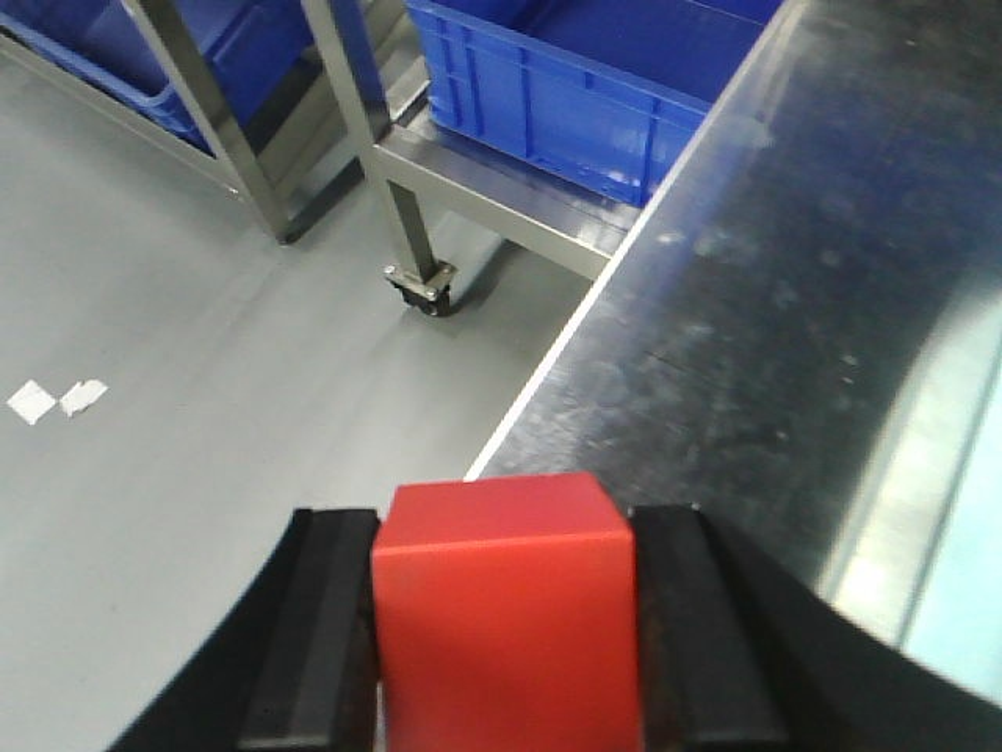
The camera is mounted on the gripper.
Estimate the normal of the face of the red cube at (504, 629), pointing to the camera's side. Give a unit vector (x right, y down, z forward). (0.05, 0.30, -0.95)
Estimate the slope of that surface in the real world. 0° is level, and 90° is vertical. 48 degrees
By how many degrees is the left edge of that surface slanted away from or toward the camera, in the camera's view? 4 degrees toward
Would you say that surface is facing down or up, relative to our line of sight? Down
